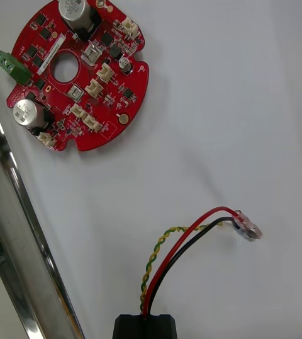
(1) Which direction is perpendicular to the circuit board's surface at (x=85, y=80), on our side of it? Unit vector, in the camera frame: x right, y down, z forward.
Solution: x=-0.14, y=-0.03, z=-0.99
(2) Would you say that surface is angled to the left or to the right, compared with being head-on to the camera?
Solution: Left.
